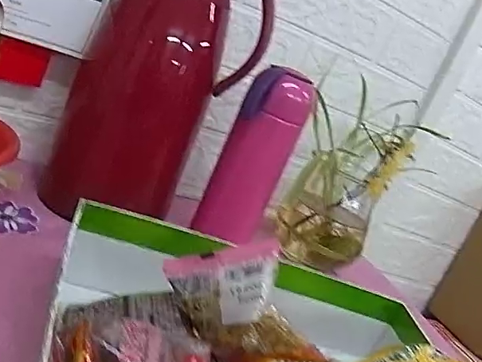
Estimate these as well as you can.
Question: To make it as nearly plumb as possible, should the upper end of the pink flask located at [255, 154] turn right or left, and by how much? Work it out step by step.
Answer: Ends: upper [292, 69]; lower [219, 240]
Axis, lower to upper (right, down, forward): [0.37, -0.89, -0.27]
Up: [0.39, -0.89, -0.26]
Result: Turn it 1 degree right.

